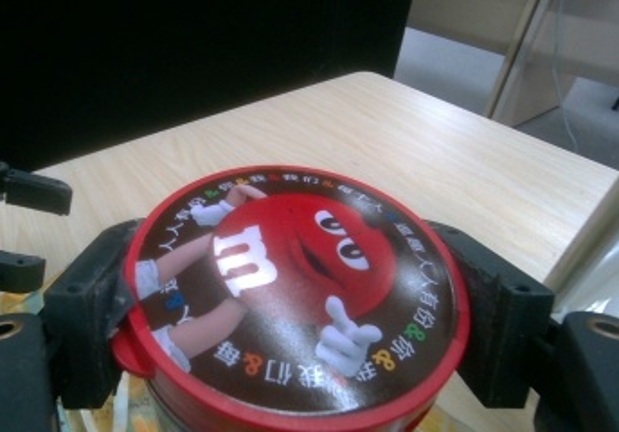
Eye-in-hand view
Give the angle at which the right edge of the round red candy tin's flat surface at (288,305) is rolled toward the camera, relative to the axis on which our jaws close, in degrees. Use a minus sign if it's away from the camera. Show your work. Normal (right, down, forward): [0.16, -0.72, -0.67]
Line between the fingertips: [0.98, 0.01, 0.18]
Result: -2
